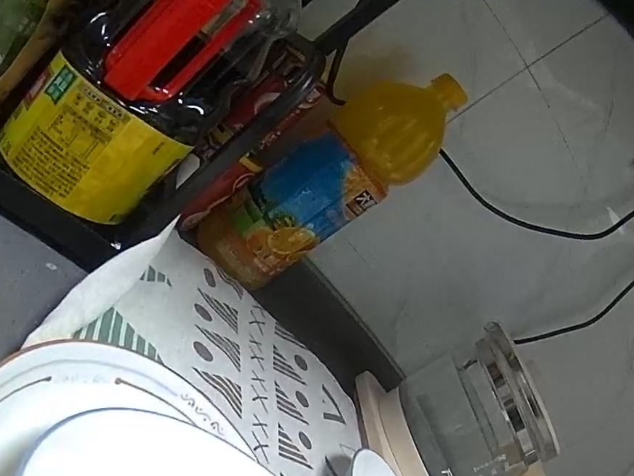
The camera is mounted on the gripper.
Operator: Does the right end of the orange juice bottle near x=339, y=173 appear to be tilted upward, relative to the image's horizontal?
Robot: yes
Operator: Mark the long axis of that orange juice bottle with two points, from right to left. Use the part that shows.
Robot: x=459, y=85 and x=217, y=268
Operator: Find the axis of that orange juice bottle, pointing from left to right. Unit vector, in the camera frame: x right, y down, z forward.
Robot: x=0.79, y=-0.60, z=-0.11
